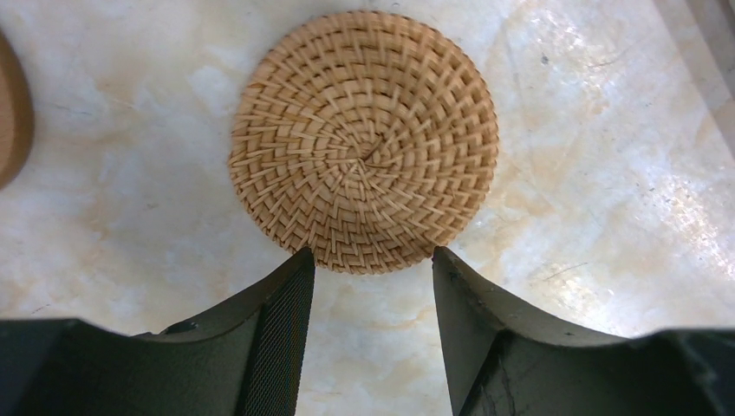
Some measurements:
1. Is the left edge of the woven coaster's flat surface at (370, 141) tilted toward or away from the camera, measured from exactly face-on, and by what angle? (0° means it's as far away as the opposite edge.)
Away from the camera by 1°.
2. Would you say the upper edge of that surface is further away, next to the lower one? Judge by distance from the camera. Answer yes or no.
No.
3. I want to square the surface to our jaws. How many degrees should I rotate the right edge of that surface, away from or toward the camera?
0°.
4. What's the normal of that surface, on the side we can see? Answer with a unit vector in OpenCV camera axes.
x=-0.02, y=0.33, z=-0.94
